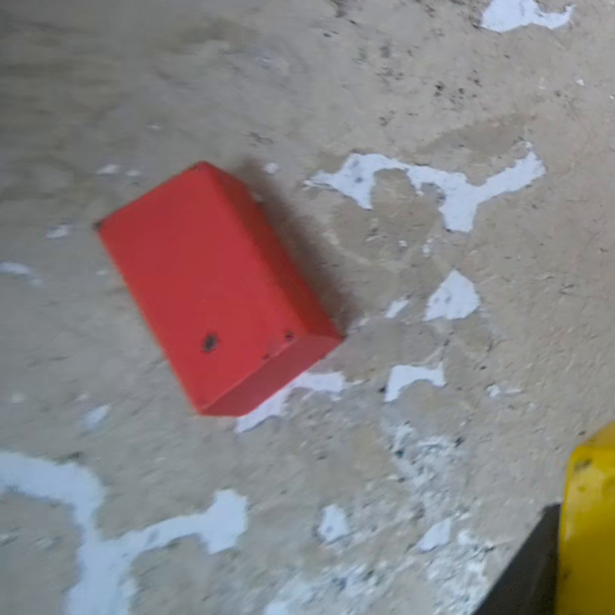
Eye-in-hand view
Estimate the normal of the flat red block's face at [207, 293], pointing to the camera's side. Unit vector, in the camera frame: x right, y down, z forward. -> x=-0.56, y=-0.22, z=-0.80
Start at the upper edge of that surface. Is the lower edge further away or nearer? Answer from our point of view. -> Nearer
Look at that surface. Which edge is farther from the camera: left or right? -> Left
